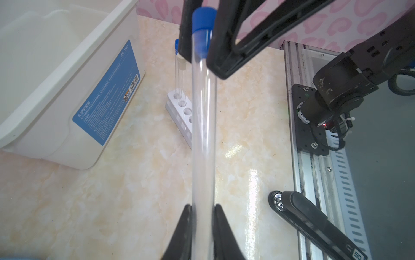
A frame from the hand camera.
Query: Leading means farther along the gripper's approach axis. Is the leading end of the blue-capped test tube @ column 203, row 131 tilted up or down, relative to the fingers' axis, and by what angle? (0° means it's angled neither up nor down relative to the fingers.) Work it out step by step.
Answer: Ends: upper column 201, row 7; lower column 203, row 259
Axis, lower to upper (right, down, forward): (-0.01, -1.00, -0.08)
Fingers: (-0.05, -0.45, 0.89)
Result: up by 68°
